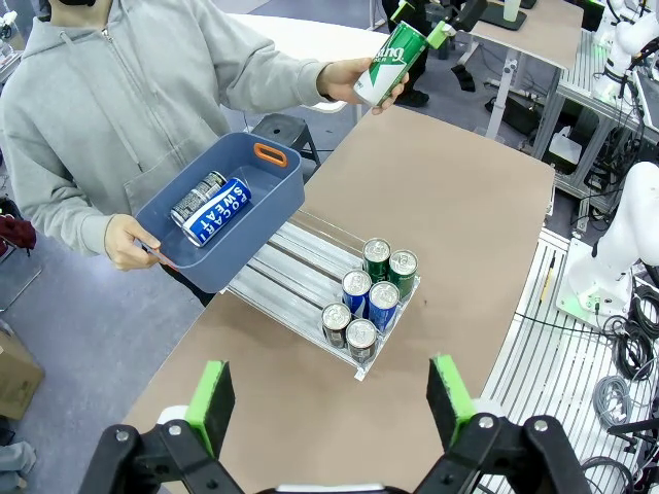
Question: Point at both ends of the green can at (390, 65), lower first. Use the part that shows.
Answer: (364, 101) and (416, 29)

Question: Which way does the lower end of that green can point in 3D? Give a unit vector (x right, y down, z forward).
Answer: (-0.51, 0.65, 0.57)

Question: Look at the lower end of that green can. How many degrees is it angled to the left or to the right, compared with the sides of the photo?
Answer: 36° left

